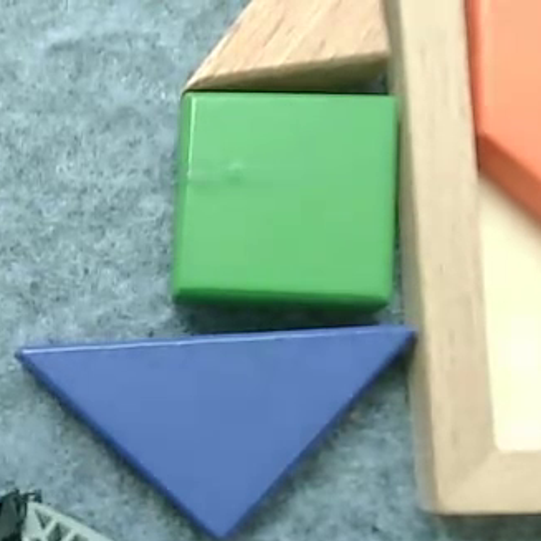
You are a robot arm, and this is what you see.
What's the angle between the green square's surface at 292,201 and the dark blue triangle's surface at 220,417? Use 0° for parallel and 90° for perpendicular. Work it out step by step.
Normal (right, down, forward): (0.19, -0.21, -0.96)
Other normal: (0.18, -0.23, -0.96)
Result: 1 deg.
